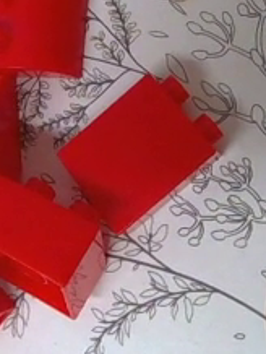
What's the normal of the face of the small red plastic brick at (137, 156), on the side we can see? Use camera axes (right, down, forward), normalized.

(-0.22, -0.04, -0.97)

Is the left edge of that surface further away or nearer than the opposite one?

Further away

